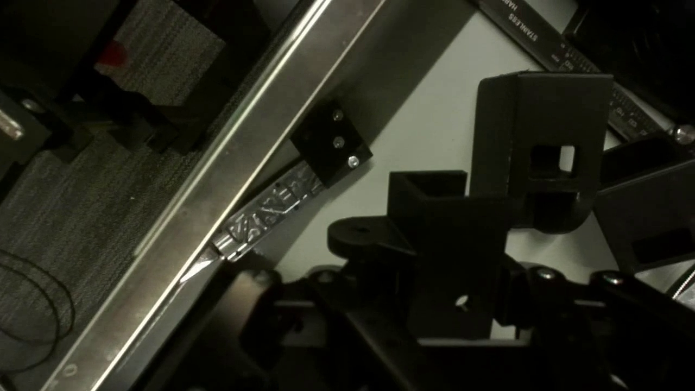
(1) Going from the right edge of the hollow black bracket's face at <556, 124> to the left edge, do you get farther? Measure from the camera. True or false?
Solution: false
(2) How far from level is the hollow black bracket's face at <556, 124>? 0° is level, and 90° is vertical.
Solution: 1 deg
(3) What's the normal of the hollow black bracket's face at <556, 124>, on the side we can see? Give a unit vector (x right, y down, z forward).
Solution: x=0.09, y=0.23, z=-0.97
